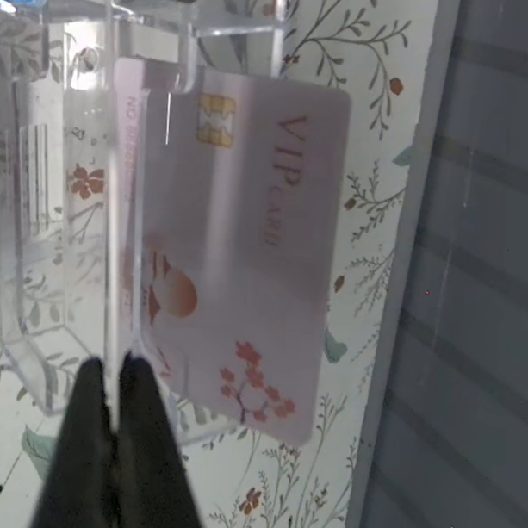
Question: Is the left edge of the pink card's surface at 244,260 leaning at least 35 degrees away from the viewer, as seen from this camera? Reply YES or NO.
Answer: NO

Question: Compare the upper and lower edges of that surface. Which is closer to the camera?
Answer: The upper edge.

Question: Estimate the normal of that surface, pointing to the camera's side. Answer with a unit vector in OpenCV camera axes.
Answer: x=-0.23, y=0.48, z=-0.85

